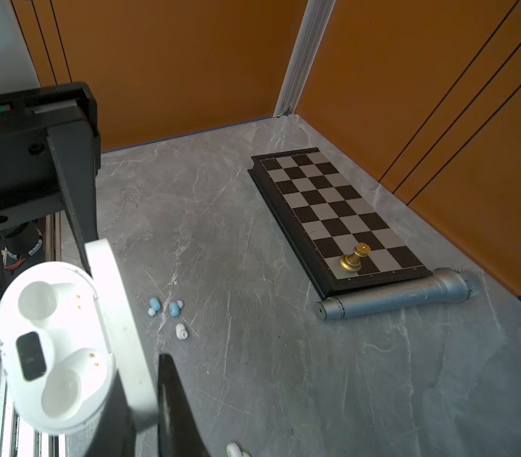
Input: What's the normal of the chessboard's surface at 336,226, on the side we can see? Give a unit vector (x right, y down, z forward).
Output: x=0.25, y=-0.63, z=-0.73
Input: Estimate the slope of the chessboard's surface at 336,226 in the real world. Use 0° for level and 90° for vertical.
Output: 0 degrees
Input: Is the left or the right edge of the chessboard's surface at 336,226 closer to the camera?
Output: Left
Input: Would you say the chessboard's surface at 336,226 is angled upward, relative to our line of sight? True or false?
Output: True
